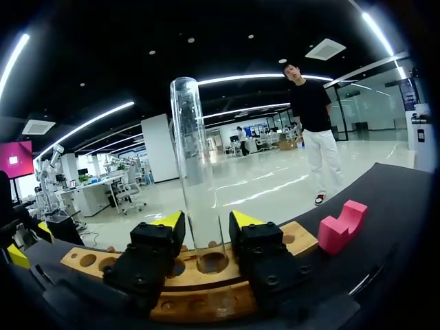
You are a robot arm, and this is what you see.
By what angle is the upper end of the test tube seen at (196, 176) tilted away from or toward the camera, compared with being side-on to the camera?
5 deg away
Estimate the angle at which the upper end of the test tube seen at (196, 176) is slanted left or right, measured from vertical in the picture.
10 deg left
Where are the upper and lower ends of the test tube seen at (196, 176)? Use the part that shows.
(182, 77) and (216, 272)
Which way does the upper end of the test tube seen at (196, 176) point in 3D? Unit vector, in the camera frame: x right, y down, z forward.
[-0.18, -0.98, 0.09]
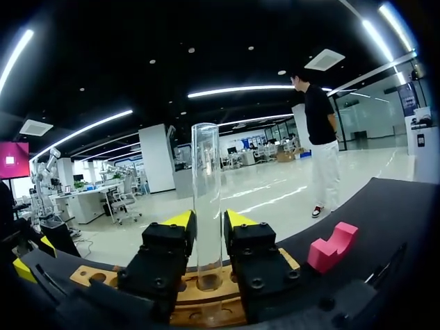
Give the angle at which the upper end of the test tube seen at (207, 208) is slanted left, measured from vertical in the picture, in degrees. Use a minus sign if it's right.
1
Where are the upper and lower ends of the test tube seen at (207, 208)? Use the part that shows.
(206, 123) and (209, 290)
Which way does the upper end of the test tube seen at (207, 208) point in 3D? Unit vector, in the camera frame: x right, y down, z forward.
[-0.02, -1.00, 0.07]
